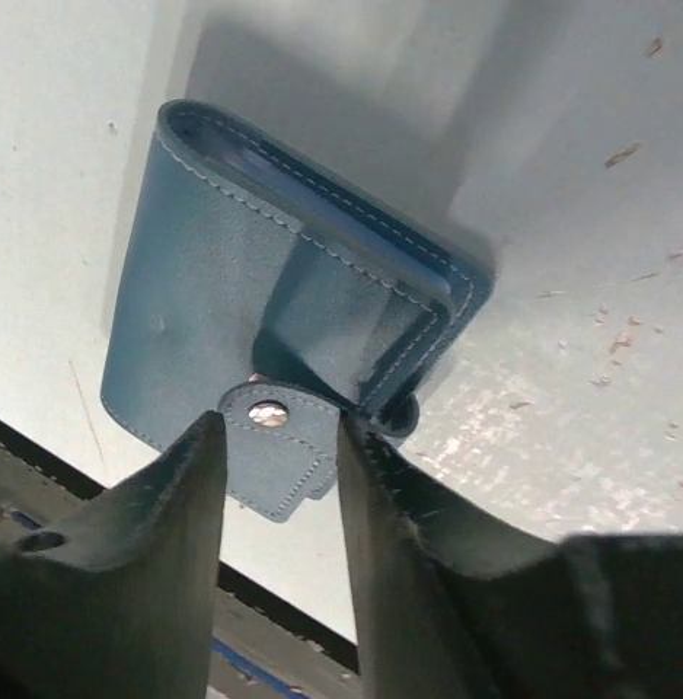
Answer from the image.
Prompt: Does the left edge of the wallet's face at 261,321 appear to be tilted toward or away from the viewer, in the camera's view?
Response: away

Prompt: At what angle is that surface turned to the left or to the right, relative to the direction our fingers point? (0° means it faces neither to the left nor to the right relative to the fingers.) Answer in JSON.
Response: {"direction": "left", "degrees": 26}

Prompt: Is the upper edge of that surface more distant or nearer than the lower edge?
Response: nearer

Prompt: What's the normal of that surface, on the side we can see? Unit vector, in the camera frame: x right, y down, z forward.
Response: (-0.37, 0.58, -0.72)

